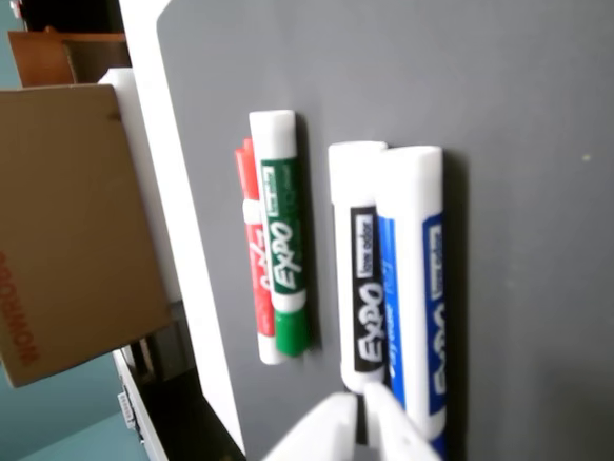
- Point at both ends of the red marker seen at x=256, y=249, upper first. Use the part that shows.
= x=243, y=138 and x=270, y=365
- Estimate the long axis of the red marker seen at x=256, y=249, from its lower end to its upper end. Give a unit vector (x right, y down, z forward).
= (-0.07, -0.94, -0.33)
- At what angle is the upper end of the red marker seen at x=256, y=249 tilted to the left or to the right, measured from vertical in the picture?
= To the left by 7°.
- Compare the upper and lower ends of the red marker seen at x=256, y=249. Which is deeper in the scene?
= The lower end.
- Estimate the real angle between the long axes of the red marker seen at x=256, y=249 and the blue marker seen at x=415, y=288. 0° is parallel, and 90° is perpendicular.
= 4°.
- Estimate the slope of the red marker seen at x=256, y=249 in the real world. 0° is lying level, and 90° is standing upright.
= 0°.
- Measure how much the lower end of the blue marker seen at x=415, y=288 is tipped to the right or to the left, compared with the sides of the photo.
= To the right by 3°.
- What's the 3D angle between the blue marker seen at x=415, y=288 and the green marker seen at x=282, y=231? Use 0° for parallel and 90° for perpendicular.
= 5°.
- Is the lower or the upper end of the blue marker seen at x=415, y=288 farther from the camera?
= The lower end.
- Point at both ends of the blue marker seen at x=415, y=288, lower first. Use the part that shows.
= x=425, y=456 and x=407, y=147
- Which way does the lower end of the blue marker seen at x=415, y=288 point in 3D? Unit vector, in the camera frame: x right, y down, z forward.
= (0.14, 0.94, 0.31)
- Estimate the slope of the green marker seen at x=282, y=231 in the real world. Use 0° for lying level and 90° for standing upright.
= 1°.
